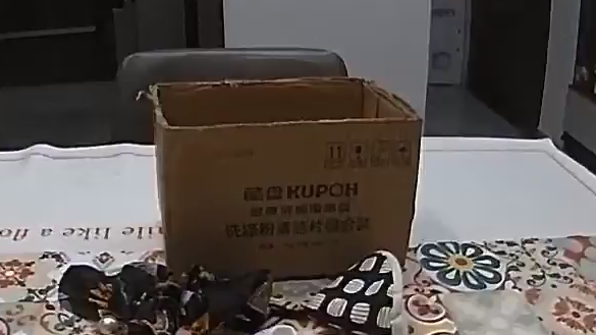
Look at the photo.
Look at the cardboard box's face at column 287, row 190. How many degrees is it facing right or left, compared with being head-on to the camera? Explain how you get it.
Normal (right, down, forward): x=0.24, y=0.38, z=-0.89
Result: Right by 14°
